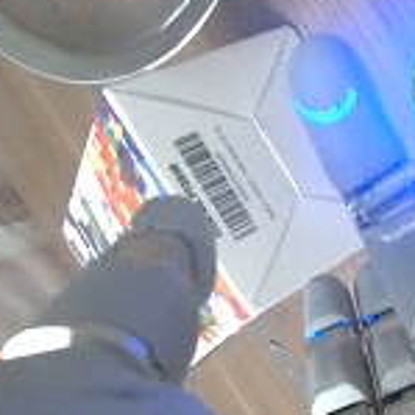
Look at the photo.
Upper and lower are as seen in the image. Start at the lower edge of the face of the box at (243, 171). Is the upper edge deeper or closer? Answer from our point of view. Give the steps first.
Normal (right, down, forward): (0.28, -0.42, -0.86)
Result: Deeper
